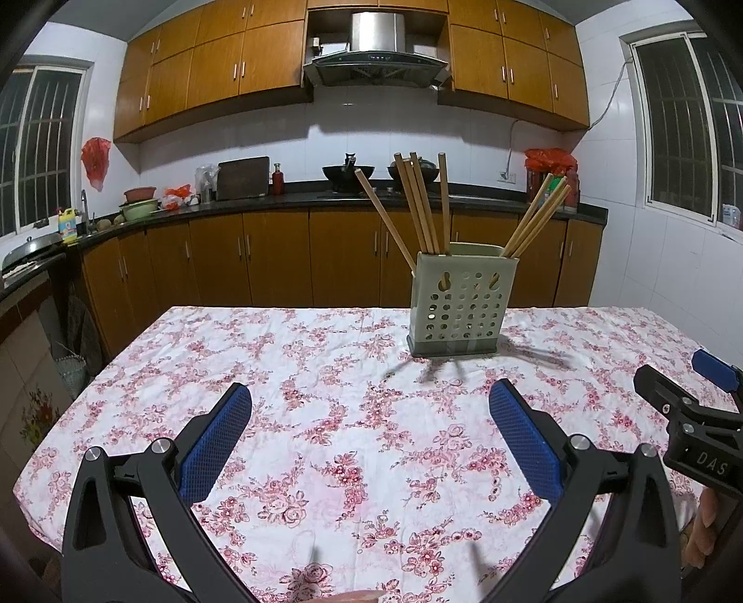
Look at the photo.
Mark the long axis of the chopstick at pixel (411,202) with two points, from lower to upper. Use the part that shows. (424,252) and (397,153)
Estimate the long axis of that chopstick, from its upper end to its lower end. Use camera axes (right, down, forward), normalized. x=0.31, y=0.67, z=0.68
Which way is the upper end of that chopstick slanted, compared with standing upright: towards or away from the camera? Towards
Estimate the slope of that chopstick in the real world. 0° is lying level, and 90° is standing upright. 62 degrees
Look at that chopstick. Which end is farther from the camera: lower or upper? Lower
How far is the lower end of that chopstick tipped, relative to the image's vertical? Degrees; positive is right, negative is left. 15
